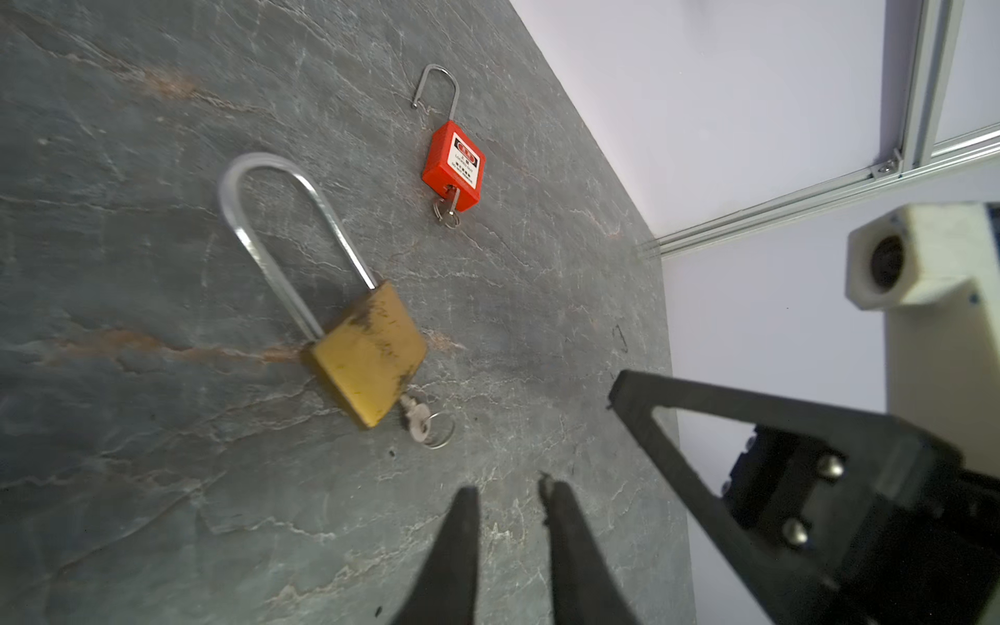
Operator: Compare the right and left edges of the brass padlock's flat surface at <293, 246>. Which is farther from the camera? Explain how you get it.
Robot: Normal (right, down, forward): x=0.75, y=-0.20, z=-0.62
Result: right
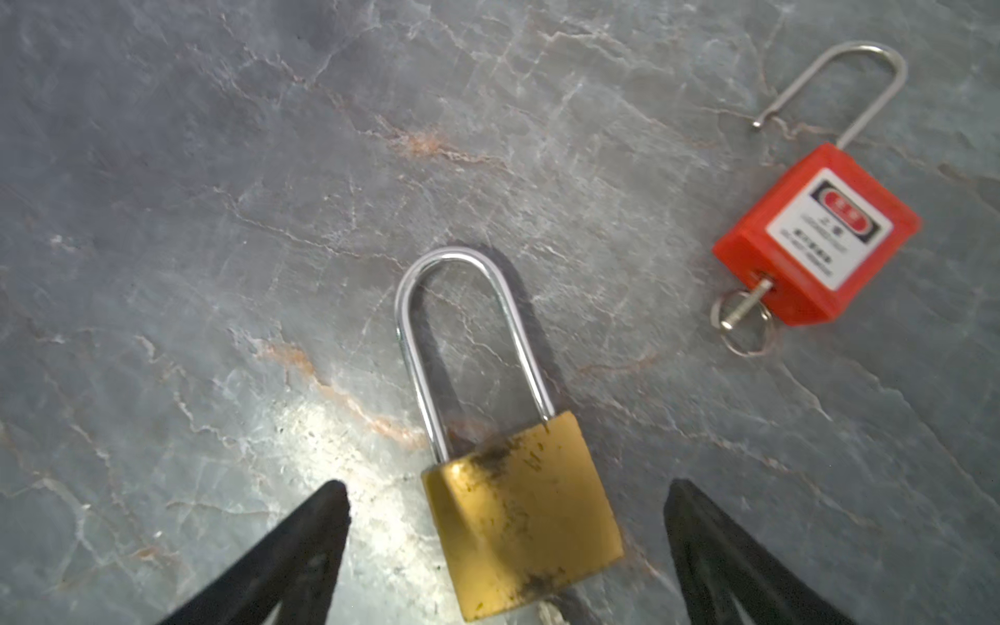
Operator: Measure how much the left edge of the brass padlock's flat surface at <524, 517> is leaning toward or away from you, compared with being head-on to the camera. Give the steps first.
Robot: Normal (right, down, forward): x=-0.09, y=-0.11, z=-0.99
Result: away by 1 deg
